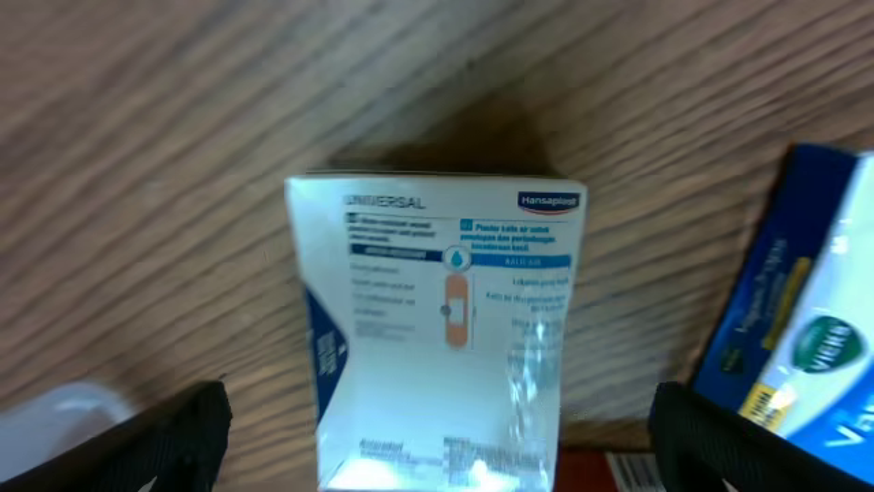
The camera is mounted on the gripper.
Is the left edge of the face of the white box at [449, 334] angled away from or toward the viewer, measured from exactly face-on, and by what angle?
8° away from the viewer.
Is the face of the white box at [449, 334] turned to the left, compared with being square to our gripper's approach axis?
Yes.
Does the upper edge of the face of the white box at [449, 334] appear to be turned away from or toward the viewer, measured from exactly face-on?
Toward the viewer.
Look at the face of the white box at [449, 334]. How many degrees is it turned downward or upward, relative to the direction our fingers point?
5° upward.
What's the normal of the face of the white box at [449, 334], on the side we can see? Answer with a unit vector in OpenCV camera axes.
(-0.14, 0.33, -0.93)
